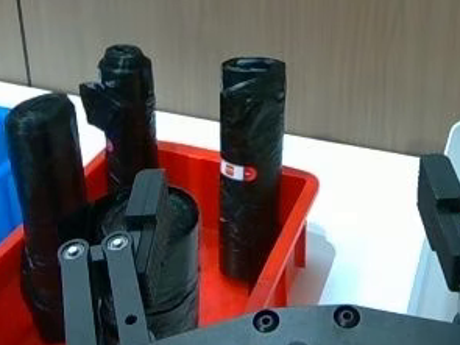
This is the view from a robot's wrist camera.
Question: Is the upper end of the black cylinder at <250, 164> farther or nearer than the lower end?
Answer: nearer

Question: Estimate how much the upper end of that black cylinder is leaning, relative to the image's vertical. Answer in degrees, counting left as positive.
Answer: -2

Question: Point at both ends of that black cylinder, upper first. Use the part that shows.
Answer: <255, 58> and <246, 281>

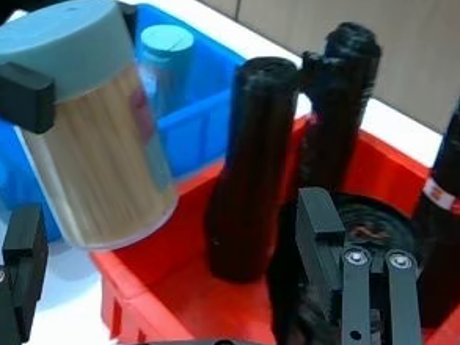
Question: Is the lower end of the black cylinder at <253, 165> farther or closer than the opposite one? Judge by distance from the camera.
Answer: farther

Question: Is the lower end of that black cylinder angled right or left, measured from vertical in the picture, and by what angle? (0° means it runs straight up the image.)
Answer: 9 degrees left

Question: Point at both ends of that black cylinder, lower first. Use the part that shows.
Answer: <235, 281> and <271, 56>

